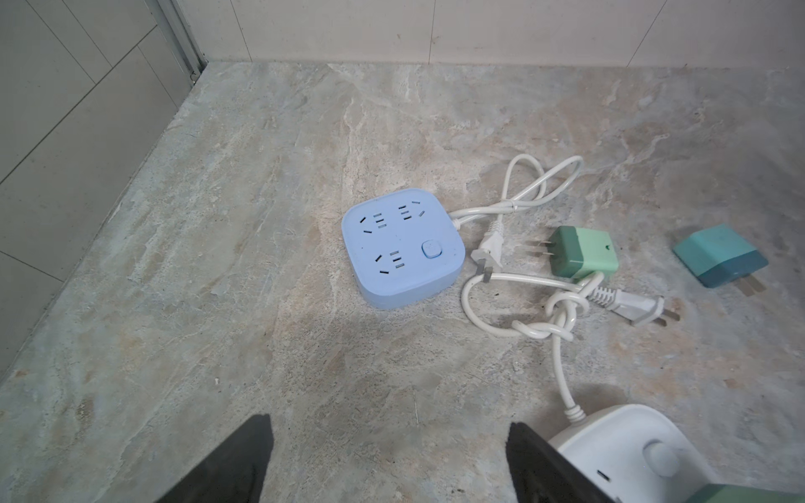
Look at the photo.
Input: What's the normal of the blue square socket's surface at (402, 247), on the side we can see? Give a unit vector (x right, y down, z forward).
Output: (0.03, -0.54, -0.84)
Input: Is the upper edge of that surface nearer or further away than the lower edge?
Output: Further away.
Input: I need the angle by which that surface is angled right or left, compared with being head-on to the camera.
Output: 2° right.
